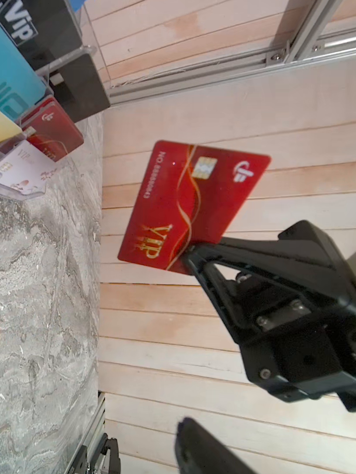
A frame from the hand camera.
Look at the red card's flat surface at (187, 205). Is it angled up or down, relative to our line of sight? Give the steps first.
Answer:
Normal (right, down, forward): [0.08, 0.65, -0.76]
Result: down
